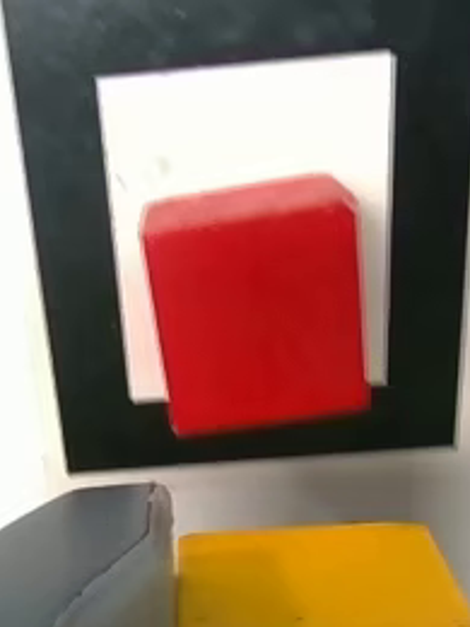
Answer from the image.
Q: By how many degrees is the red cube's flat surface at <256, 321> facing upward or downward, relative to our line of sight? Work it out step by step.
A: Normal (right, down, forward): [0.06, 0.22, -0.97]
Result: 13 degrees down
